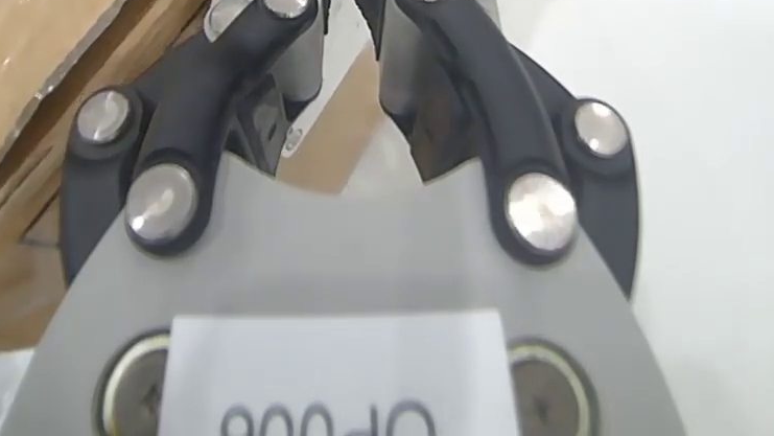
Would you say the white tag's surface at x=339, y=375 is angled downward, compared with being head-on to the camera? No
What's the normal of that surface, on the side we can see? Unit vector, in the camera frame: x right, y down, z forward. (0.05, -0.42, -0.91)
